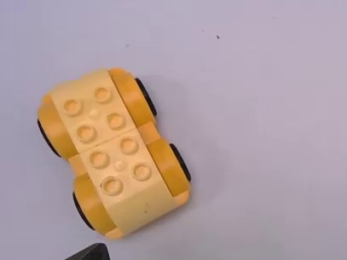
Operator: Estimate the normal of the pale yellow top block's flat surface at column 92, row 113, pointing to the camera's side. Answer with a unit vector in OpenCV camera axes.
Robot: x=-0.04, y=-0.27, z=-0.96
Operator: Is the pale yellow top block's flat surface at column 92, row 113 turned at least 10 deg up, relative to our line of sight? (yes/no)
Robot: Yes.
